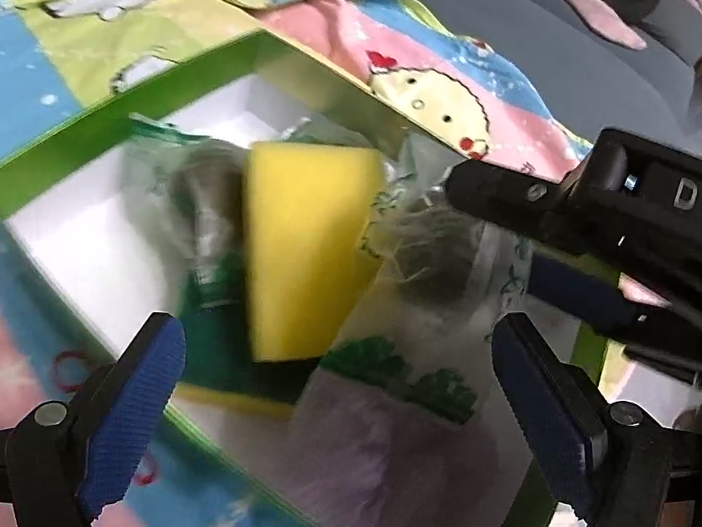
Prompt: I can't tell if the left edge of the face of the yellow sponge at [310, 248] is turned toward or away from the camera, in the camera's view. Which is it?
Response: toward

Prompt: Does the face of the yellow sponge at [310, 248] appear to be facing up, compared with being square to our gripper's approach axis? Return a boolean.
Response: true

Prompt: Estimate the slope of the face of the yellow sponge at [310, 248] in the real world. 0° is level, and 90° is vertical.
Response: 23 deg

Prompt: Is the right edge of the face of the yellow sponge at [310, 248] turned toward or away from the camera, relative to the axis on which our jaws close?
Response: away

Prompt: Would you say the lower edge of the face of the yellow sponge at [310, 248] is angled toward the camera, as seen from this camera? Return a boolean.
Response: true

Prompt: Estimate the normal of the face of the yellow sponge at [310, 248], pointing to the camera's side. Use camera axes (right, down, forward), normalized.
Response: [0.30, -0.17, -0.94]

